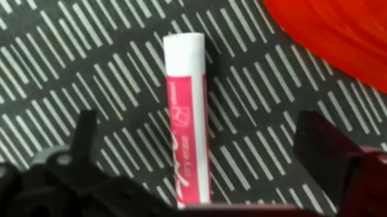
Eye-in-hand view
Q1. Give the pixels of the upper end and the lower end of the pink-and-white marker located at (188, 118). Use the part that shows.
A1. (181, 33) and (195, 207)

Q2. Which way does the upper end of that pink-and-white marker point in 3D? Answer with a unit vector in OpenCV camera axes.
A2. (-0.06, -0.96, -0.26)

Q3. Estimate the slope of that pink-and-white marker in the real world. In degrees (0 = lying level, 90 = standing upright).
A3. 2°

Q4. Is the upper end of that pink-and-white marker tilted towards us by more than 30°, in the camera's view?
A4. No

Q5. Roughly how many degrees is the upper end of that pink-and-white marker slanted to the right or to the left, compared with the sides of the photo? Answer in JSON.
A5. {"direction": "left", "degrees": 4}

